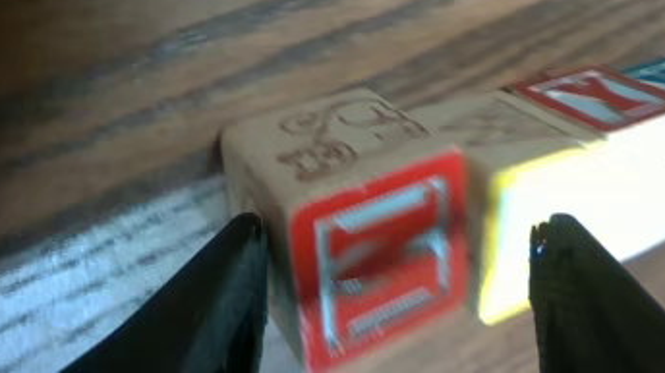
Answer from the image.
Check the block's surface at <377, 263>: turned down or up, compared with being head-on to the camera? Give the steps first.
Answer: Normal (right, down, forward): x=0.44, y=0.40, z=-0.81
Result: down
